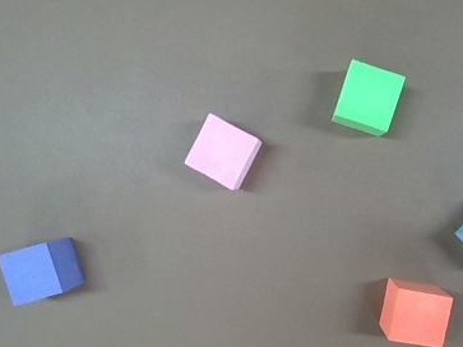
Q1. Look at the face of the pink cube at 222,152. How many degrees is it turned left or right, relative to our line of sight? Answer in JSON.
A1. {"direction": "left", "degrees": 8}

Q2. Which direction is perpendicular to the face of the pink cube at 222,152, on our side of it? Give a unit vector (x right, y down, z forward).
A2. [-0.13, -0.02, -0.99]

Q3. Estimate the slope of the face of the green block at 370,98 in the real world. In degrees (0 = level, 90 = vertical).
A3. 1 degree

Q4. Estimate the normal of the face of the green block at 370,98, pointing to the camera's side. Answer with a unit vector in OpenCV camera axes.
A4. [-0.12, -0.01, -0.99]

